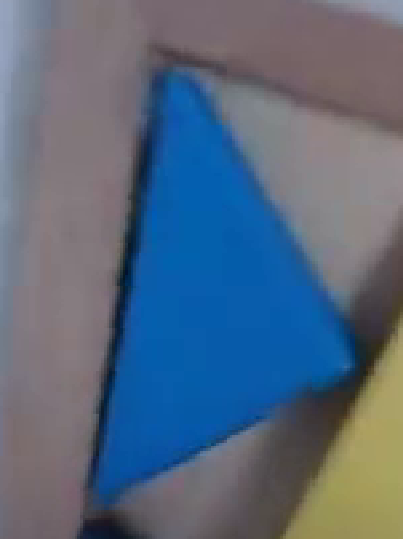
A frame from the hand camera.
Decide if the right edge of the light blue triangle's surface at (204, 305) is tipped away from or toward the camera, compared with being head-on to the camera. toward the camera
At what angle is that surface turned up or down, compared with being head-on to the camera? down by 5 deg
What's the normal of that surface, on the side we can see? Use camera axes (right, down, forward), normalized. [-0.38, 0.06, -0.92]
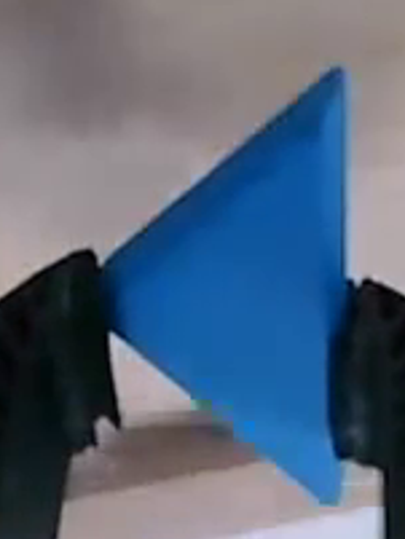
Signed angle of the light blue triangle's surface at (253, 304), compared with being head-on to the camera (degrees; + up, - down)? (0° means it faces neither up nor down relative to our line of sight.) -25
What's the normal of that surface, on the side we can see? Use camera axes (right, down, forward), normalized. [-0.26, 0.39, -0.88]
